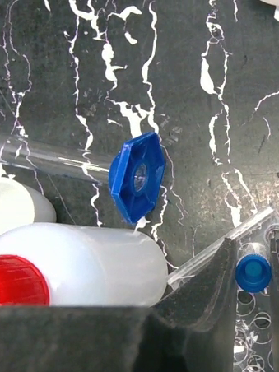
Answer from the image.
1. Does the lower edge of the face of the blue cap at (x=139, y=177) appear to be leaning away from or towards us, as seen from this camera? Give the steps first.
Normal (right, down, forward): [0.86, 0.17, -0.47]
Result: Away
